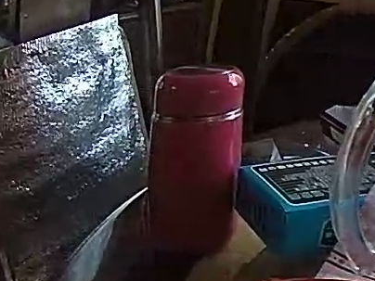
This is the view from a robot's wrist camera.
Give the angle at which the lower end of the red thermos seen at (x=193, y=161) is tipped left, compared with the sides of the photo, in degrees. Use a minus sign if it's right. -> 5
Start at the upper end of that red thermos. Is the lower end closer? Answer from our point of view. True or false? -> false
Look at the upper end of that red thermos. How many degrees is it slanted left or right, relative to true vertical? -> 2° right
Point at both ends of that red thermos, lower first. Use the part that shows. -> (x=189, y=257) and (x=204, y=66)
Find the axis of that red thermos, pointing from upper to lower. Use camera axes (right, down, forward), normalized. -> x=-0.02, y=0.98, z=0.18
